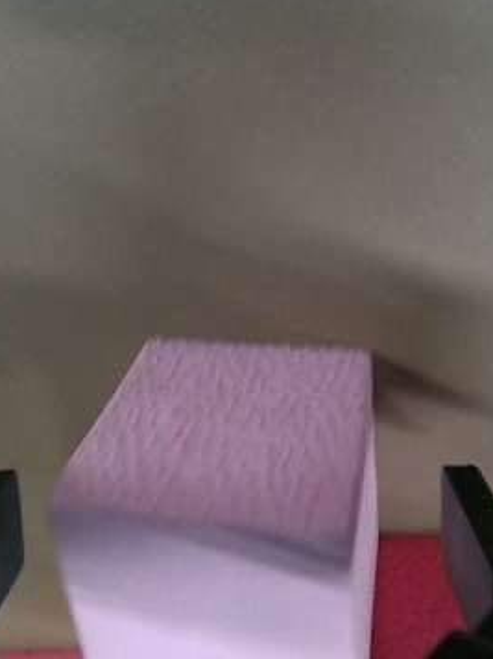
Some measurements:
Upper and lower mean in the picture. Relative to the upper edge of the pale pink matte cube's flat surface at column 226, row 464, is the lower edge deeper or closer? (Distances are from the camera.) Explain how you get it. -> Normal (right, down, forward): x=-0.07, y=-0.86, z=-0.50
Result: Closer
